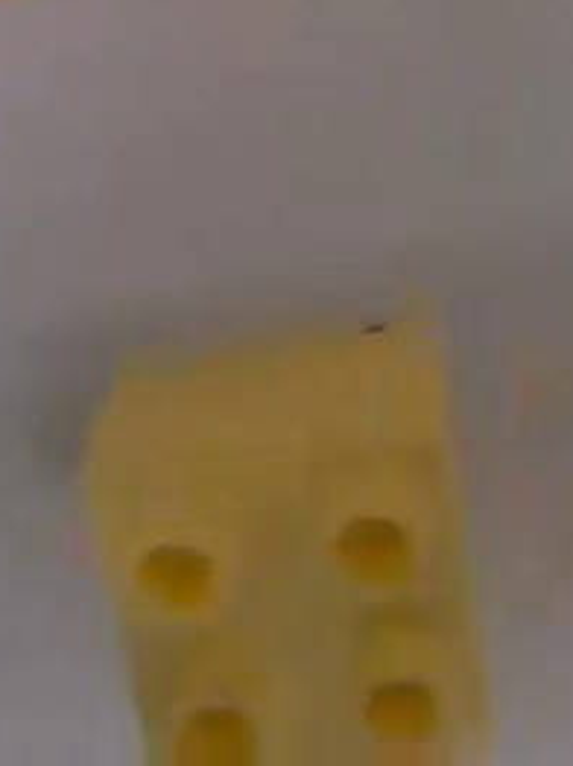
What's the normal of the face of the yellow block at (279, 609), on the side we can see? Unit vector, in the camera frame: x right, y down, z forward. x=0.03, y=0.42, z=-0.91
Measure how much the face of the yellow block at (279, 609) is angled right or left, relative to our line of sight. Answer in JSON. {"direction": "right", "degrees": 2}
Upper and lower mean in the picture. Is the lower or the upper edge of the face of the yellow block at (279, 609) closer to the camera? the upper edge
